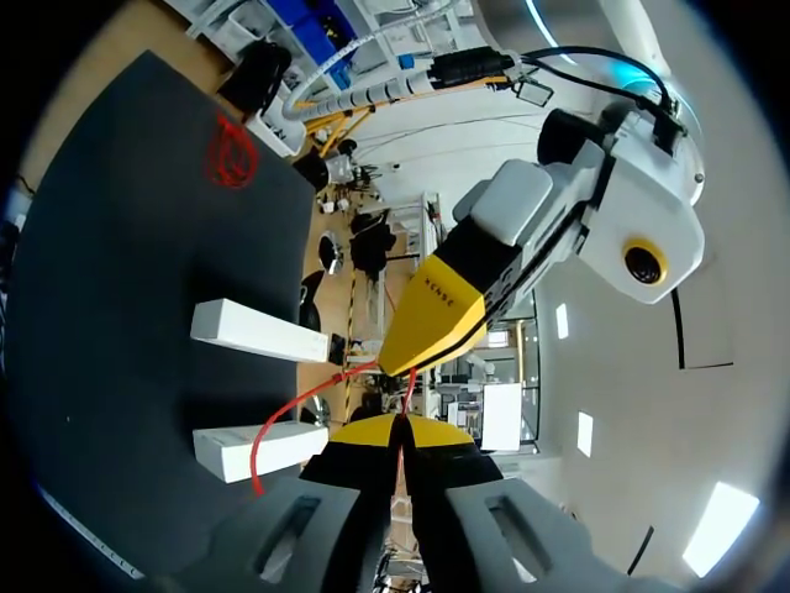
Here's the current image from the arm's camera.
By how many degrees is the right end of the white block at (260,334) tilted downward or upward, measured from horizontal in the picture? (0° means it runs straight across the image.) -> 16° down
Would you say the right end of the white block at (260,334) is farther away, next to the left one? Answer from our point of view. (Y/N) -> Y
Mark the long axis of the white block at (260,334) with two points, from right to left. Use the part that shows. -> (327,352) and (194,313)
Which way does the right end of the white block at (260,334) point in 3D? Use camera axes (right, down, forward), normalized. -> [0.39, 0.32, 0.86]
